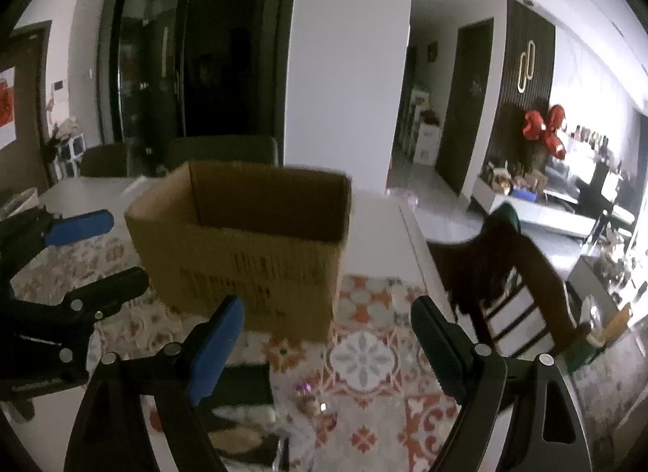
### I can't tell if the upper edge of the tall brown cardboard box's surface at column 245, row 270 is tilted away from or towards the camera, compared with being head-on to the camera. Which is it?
towards

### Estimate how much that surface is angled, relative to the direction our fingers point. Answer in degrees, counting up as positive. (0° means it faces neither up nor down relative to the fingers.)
-20

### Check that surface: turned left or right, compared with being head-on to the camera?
left

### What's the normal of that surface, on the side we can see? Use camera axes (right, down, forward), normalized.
[-0.13, 0.60, -0.79]

